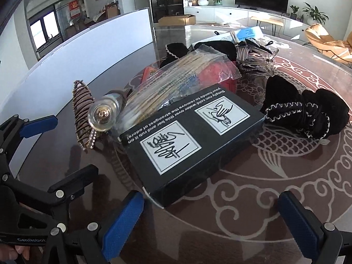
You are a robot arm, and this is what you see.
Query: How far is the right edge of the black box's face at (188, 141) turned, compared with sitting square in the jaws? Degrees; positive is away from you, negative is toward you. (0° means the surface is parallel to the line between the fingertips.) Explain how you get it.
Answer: Normal (right, down, forward): [-0.16, -0.64, -0.75]
Line between the fingertips: [0.98, -0.01, -0.21]
Result: 0
